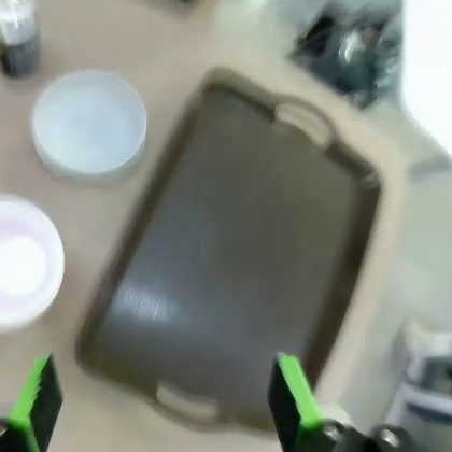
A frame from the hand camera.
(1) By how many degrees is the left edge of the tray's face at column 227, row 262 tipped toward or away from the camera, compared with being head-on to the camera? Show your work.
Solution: Normal (right, down, forward): [0.38, -0.14, -0.91]
Result: 23 degrees toward
